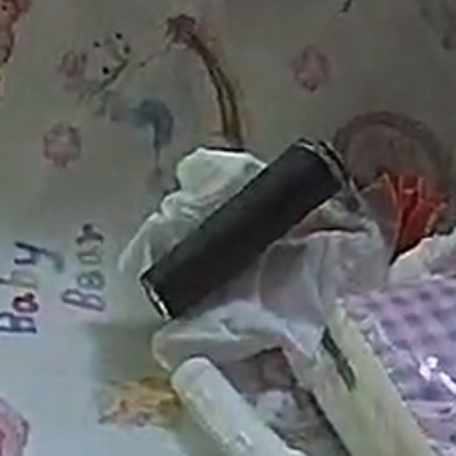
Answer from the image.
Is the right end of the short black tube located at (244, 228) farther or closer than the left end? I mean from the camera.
Farther
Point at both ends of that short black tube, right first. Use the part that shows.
(332, 150) and (155, 305)
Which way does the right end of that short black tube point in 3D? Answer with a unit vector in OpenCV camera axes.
x=0.74, y=-0.64, z=0.20
